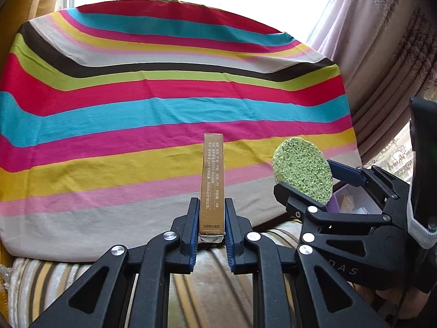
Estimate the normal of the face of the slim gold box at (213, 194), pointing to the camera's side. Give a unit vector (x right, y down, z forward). (0.05, -0.52, -0.85)
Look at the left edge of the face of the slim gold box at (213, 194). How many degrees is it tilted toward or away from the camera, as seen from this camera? toward by 2°
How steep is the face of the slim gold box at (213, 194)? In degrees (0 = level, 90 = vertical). 15°
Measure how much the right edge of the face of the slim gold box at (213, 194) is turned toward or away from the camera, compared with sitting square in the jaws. 0°
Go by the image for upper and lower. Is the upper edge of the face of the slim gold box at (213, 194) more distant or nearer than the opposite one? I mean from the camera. more distant
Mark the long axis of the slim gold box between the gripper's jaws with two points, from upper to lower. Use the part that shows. (215, 133) and (210, 243)
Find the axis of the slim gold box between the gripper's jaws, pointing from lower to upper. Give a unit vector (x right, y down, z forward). (0.02, -0.86, 0.51)
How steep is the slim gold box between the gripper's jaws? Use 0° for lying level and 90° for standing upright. 3°
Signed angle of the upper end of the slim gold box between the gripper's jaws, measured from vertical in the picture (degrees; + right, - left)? 3
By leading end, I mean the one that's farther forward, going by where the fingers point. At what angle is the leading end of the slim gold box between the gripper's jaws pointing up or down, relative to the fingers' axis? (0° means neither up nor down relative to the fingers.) up by 42°
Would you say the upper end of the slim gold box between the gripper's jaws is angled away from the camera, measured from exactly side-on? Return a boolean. true
